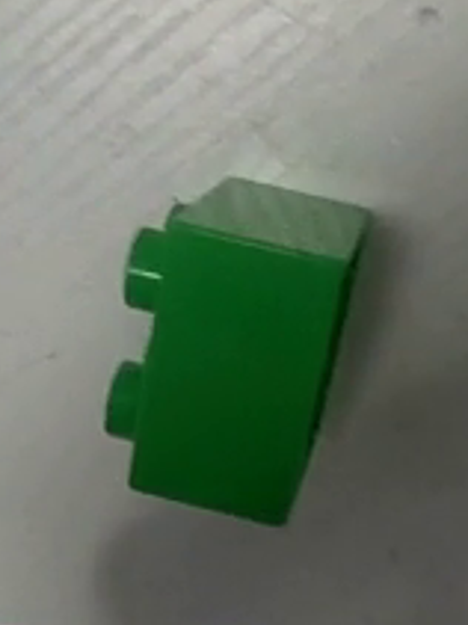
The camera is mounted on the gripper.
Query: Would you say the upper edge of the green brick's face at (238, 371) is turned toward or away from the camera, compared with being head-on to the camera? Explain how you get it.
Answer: Normal (right, down, forward): [-0.21, 0.23, -0.95]
Result: toward
